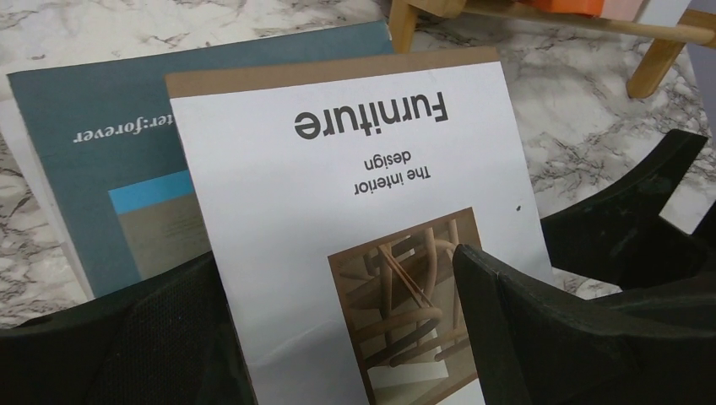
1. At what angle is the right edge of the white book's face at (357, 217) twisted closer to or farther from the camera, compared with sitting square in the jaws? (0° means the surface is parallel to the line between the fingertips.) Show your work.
Normal (right, down, forward): (0.41, -0.08, -0.91)
Line between the fingertips: (1.00, 0.00, 0.00)
Result: 24° farther from the camera.
